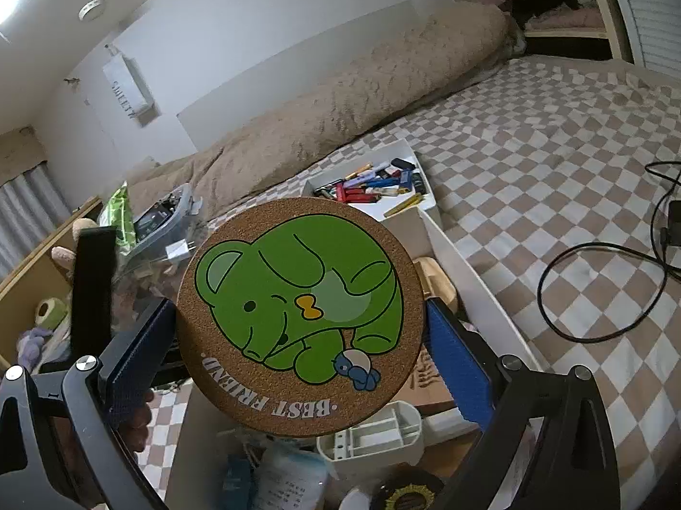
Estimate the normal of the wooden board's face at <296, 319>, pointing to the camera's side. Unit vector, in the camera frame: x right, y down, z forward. (0.11, -0.35, -0.93)
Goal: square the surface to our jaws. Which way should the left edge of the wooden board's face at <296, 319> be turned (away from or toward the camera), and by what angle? turn it 1° toward the camera
